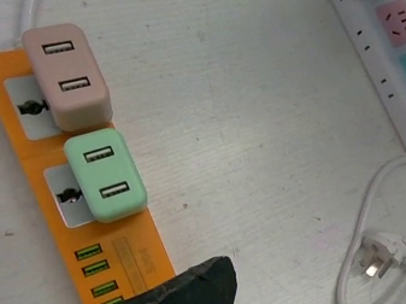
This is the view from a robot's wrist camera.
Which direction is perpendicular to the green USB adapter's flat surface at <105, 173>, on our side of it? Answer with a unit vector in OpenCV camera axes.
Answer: [0.12, -0.17, -0.98]
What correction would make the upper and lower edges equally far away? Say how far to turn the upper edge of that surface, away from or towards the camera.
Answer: turn it towards the camera by 7 degrees
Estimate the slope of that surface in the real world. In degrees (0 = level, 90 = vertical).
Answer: 4 degrees
